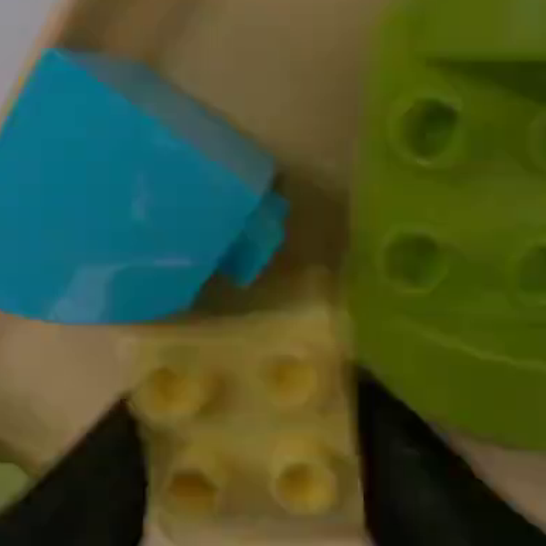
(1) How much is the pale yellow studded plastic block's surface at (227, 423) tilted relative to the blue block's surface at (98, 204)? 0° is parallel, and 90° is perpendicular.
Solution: 7°.
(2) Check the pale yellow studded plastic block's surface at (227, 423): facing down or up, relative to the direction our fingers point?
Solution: Up.
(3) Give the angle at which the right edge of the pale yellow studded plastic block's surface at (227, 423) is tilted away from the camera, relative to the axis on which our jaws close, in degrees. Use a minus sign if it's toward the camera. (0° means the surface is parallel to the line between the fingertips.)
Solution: 1
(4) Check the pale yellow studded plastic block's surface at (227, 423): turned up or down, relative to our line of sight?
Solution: Down.
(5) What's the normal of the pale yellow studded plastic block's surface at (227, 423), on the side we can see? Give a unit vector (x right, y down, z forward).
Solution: [0.04, 0.22, -0.97]
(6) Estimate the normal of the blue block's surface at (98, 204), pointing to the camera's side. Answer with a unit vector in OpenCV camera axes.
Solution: [-0.03, 0.30, -0.95]
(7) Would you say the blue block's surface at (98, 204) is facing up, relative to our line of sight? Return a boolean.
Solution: False
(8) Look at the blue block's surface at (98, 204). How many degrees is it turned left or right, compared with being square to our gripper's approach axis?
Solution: Left by 3°.
